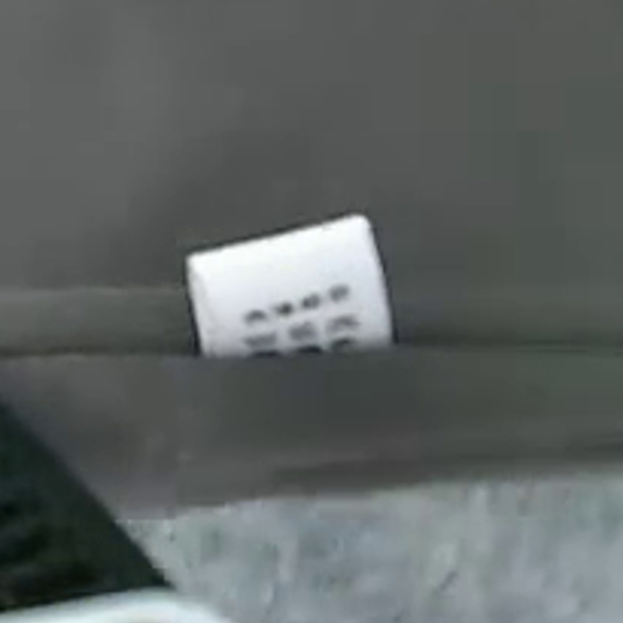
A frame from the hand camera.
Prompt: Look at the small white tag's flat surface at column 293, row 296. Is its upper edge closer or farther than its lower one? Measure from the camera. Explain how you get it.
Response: Normal (right, down, forward): x=0.38, y=0.26, z=-0.89
Result: Closer.

